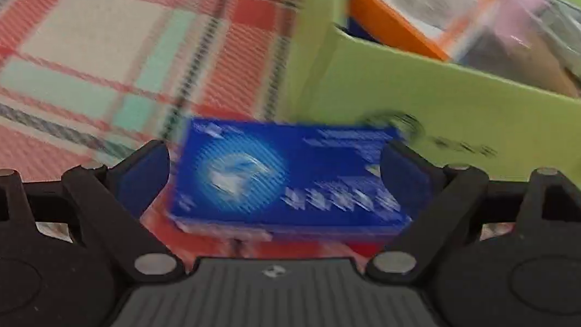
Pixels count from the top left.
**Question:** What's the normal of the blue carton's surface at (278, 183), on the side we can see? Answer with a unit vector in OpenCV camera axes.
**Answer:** x=0.06, y=-0.45, z=-0.89

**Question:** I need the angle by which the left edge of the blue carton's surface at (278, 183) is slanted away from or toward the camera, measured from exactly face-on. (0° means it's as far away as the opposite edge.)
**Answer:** toward the camera by 2 deg

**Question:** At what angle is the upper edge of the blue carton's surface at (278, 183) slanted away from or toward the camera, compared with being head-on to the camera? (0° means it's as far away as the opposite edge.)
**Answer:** away from the camera by 24 deg

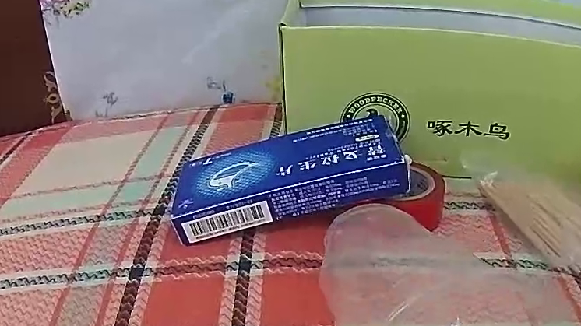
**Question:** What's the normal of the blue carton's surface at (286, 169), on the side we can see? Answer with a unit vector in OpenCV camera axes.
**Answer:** x=-0.24, y=-0.85, z=-0.47

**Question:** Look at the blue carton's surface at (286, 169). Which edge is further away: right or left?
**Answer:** the left edge

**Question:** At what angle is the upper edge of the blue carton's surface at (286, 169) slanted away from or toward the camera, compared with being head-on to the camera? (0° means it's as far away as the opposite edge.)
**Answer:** away from the camera by 61 deg

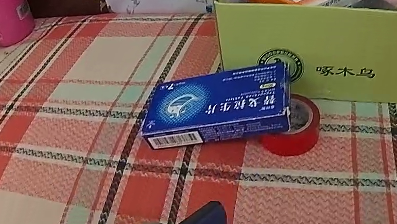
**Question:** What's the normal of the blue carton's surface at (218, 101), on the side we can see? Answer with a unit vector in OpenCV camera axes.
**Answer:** x=-0.36, y=-0.68, z=-0.63

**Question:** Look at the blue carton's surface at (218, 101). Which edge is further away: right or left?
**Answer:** the left edge

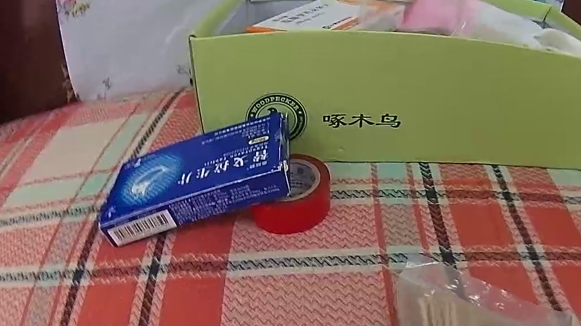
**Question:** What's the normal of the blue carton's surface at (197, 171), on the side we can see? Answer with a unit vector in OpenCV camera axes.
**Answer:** x=-0.26, y=-0.76, z=-0.59

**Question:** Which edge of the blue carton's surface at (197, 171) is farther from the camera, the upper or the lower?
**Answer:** the upper edge

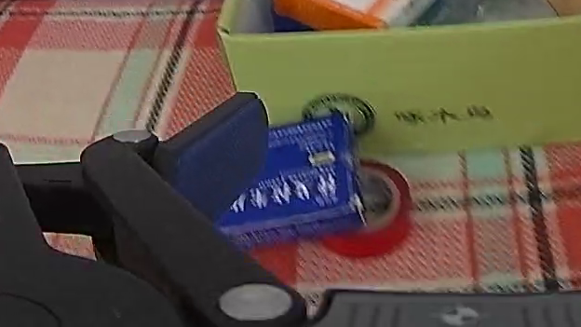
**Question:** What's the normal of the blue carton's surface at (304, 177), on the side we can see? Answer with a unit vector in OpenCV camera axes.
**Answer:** x=-0.33, y=-0.56, z=-0.76

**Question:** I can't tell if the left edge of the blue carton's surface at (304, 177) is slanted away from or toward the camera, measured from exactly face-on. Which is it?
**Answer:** away from the camera

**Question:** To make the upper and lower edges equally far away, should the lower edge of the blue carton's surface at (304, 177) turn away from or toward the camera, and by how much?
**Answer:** turn it away from the camera by 35 deg

